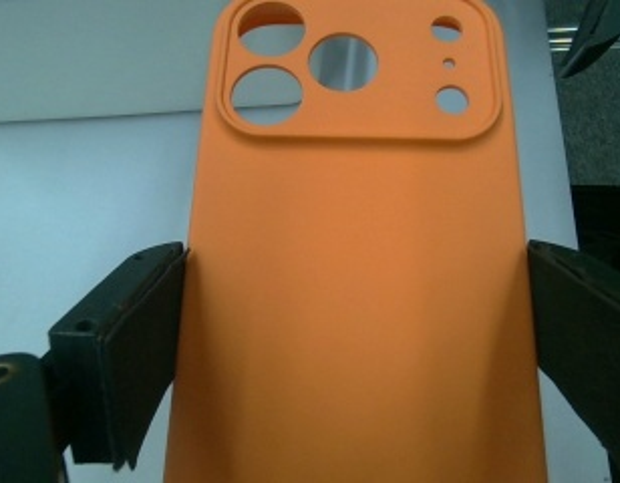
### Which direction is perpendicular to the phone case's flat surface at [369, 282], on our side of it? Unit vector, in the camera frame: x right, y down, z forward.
[-0.02, -0.27, -0.96]

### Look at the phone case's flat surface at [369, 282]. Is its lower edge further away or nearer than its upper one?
nearer

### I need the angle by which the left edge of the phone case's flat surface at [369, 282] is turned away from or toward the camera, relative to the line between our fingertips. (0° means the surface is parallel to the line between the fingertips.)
2° away from the camera

